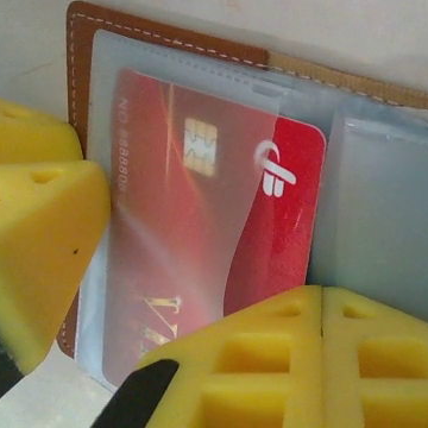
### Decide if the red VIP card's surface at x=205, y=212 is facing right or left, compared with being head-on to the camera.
Left.

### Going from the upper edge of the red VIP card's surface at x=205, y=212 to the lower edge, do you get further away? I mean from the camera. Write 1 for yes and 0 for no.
1

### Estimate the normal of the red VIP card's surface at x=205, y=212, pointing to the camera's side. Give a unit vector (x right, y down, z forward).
x=-0.64, y=0.28, z=-0.72

